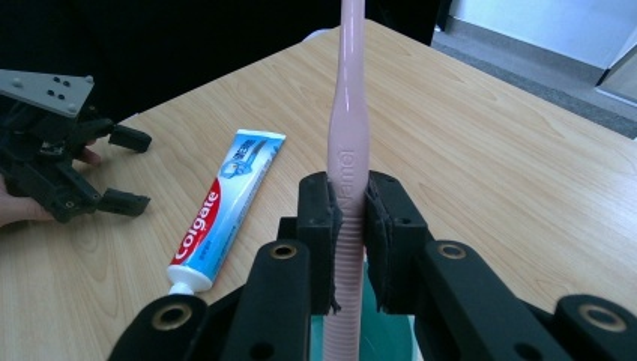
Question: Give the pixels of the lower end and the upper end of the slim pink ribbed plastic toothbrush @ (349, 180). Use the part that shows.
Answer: (348, 360) and (350, 0)

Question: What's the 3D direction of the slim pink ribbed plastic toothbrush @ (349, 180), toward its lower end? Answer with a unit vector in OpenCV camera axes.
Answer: [0.00, 1.00, 0.09]

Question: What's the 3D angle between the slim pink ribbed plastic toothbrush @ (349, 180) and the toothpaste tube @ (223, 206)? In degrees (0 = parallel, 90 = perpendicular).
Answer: 51 degrees

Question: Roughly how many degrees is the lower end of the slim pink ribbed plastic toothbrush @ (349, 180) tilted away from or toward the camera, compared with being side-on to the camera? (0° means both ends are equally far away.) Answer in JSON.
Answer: {"direction": "away", "degrees": 7}

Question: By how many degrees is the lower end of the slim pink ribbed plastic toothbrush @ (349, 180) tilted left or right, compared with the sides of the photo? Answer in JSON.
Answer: {"direction": "none", "degrees": 0}

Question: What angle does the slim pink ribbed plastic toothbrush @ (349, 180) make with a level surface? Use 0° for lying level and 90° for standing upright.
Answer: 45 degrees

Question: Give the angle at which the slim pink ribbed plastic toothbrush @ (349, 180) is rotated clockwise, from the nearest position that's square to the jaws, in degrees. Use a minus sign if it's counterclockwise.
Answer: -1

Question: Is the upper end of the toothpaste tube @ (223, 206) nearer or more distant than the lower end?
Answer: more distant

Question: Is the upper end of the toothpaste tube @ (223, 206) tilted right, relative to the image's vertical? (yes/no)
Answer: yes

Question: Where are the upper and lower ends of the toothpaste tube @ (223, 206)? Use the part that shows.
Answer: (262, 124) and (180, 296)

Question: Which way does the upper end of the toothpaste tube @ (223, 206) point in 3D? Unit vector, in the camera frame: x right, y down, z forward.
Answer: [0.16, -0.70, 0.69]

